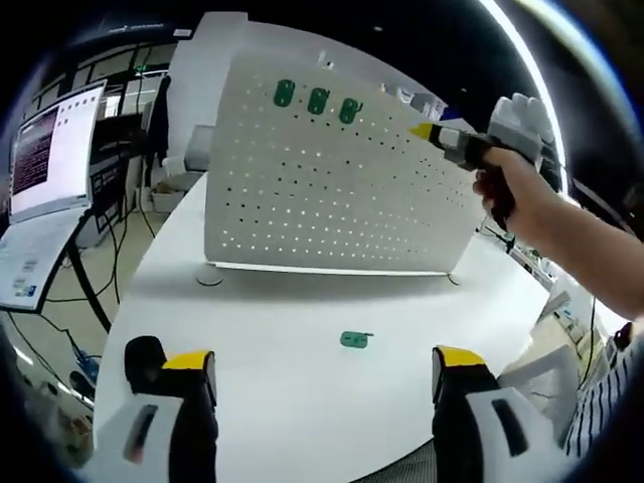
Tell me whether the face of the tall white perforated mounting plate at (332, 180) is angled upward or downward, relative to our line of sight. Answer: Down
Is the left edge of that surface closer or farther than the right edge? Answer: Closer
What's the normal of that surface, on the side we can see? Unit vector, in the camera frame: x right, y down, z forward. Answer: [0.28, 0.51, -0.81]
